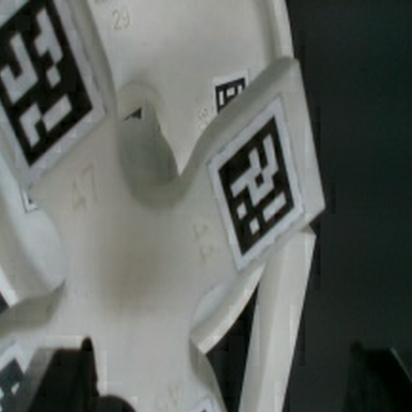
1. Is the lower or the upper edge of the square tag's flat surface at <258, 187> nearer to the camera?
The upper edge
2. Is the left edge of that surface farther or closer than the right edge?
Closer
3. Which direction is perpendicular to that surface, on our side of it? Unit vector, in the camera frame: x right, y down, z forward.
x=0.19, y=0.36, z=-0.91
